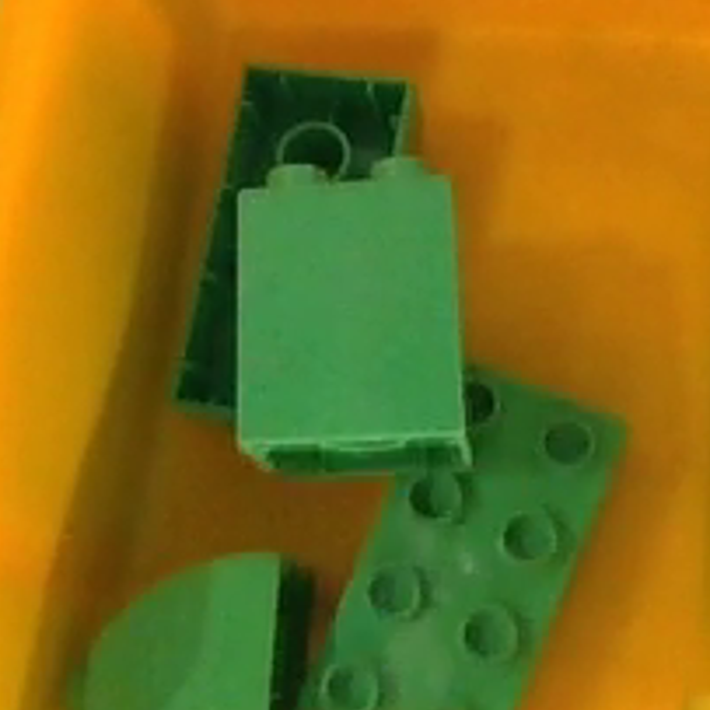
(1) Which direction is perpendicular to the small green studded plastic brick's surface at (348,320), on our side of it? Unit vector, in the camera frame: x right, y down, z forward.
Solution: x=-0.13, y=-0.23, z=-0.97
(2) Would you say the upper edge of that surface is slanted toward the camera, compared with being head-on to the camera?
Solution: No.
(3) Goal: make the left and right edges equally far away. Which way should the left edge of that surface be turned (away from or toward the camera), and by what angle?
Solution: Turn it 8° toward the camera.
